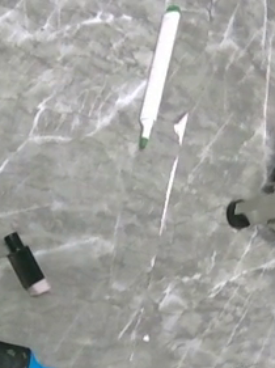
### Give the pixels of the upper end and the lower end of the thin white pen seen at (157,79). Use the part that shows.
(174,5) and (141,146)

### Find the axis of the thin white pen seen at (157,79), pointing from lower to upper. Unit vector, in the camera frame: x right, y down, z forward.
x=0.21, y=-0.91, z=0.37

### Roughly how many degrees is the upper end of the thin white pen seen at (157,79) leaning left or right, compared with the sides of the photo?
13° right

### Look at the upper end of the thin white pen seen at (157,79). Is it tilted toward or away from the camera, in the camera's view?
away

